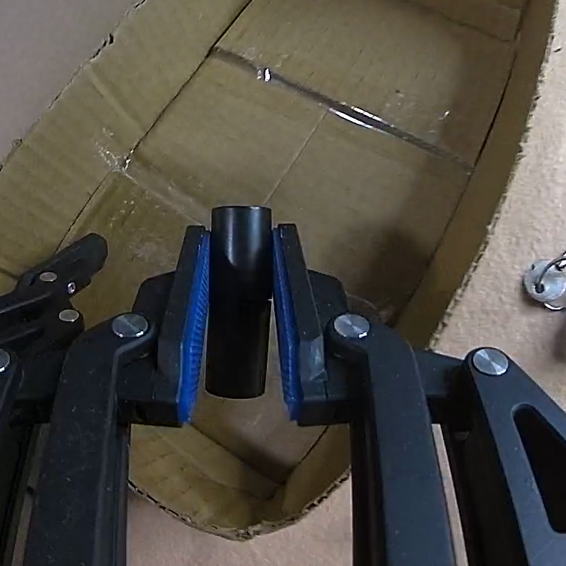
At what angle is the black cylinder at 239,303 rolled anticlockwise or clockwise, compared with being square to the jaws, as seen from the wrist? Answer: clockwise by 2 deg
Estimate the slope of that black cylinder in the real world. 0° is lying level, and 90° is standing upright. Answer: 14 deg
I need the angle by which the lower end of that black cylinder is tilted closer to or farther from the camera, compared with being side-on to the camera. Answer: farther by 8 deg
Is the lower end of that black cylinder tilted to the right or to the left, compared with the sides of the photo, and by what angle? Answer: left by 2 deg
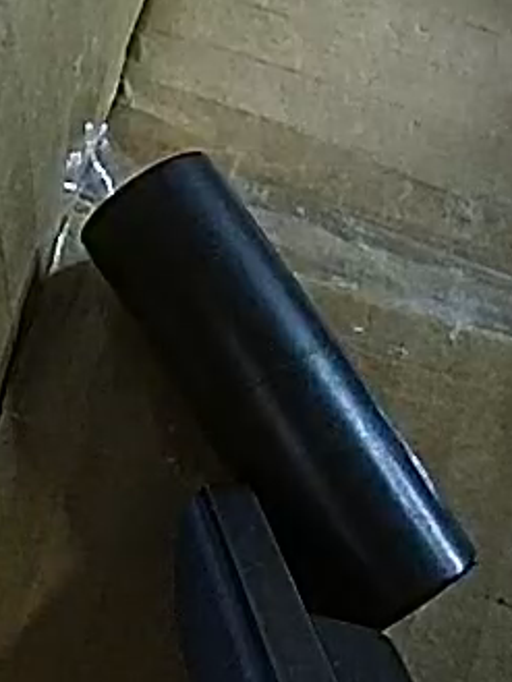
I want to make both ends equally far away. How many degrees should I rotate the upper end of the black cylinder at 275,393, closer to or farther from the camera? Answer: turn it closer to the camera by 7 deg
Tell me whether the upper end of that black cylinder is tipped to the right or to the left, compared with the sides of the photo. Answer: left
